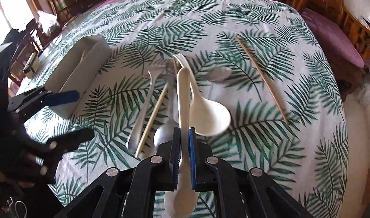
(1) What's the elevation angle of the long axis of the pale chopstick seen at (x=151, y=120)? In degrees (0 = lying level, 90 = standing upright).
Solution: 1 degree
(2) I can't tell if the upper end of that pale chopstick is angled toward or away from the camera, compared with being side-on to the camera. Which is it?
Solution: away
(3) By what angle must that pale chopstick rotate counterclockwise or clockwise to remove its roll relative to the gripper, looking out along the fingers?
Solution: turn it 24 degrees counterclockwise
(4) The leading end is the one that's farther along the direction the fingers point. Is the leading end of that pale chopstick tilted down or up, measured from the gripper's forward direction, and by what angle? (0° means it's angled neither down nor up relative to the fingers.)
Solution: 45 degrees up
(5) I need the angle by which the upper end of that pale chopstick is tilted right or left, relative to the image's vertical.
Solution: 23 degrees right
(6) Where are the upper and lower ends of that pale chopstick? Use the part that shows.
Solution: (x=167, y=83) and (x=135, y=157)
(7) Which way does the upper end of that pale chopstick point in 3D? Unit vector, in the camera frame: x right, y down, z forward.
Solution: (0.30, -0.86, 0.42)
